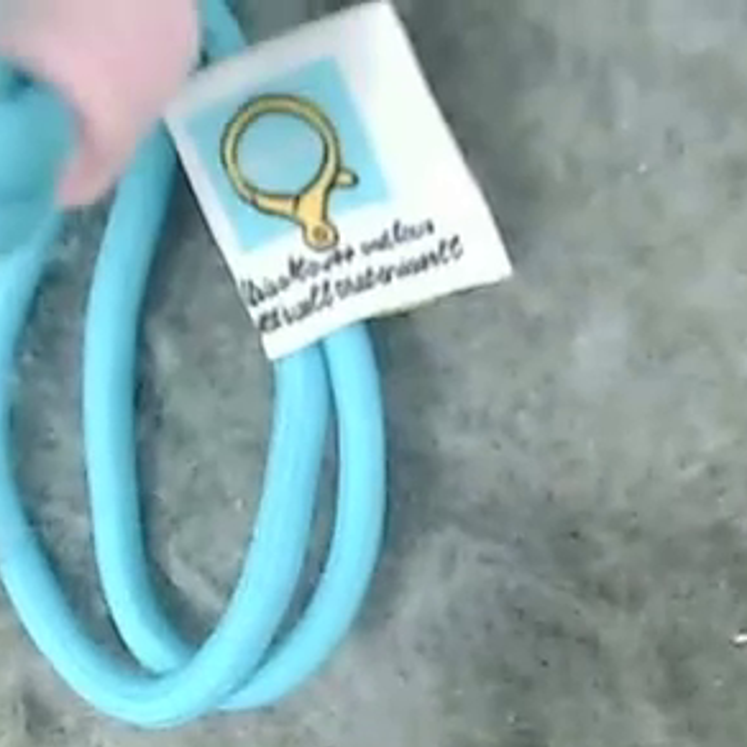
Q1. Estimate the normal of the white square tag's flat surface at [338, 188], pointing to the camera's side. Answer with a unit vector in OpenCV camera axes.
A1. (-0.03, -0.04, -1.00)

